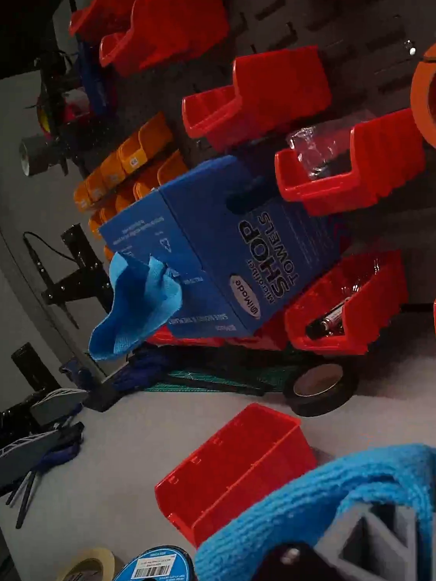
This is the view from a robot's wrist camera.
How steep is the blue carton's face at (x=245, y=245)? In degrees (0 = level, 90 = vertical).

90°

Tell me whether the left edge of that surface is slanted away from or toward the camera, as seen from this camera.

toward

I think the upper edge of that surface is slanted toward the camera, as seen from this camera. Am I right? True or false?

false

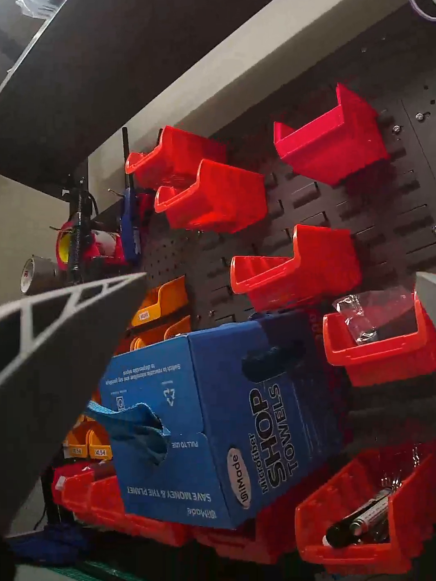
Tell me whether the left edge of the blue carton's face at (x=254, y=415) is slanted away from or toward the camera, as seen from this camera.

toward

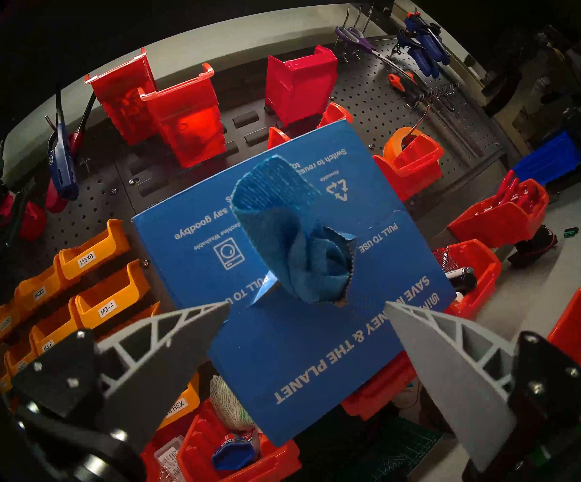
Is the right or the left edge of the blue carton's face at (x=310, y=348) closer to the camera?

left

